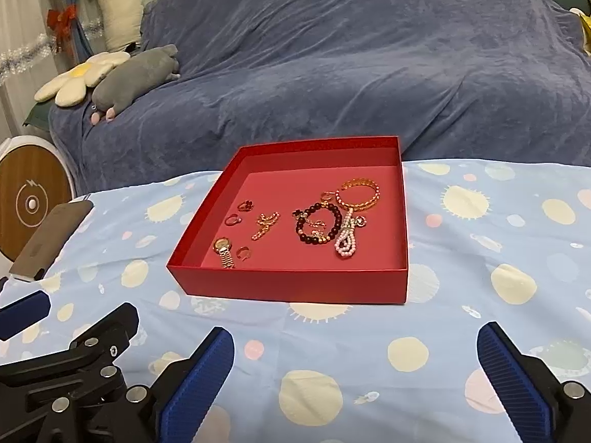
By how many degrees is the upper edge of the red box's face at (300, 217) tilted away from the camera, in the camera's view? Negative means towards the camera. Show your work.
Normal (right, down, forward): [-0.21, -0.73, -0.65]
Result: 49
